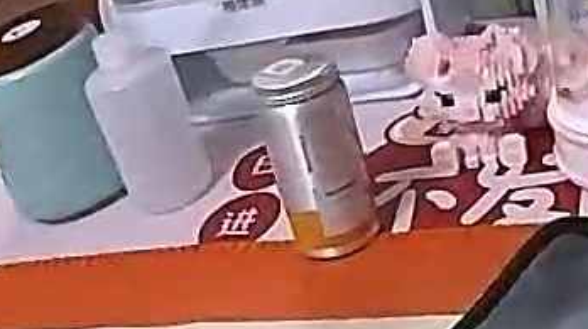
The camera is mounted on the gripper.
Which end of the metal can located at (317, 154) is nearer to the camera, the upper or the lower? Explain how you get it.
Ends: upper (291, 55); lower (345, 253)
Axis, lower to upper (right, down, forward): [-0.27, -0.89, -0.36]
Result: Upper.

